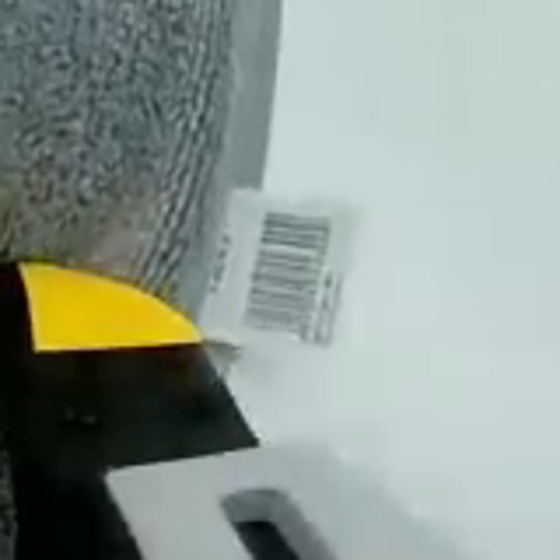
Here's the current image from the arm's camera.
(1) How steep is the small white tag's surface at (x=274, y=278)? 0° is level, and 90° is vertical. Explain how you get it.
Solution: Normal (right, down, forward): (0.44, 0.02, -0.90)
Up: (0.48, 0.02, -0.88)
Result: 2°
